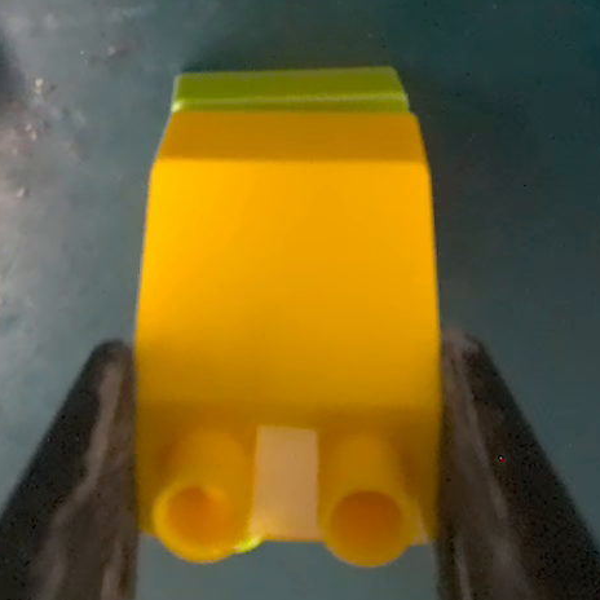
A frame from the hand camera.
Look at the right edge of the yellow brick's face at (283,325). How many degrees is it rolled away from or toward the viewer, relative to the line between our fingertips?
0°
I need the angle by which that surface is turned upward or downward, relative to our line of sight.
2° downward
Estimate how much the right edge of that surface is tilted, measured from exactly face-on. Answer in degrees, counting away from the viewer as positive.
2
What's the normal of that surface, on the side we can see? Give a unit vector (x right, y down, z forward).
x=0.05, y=0.01, z=-1.00
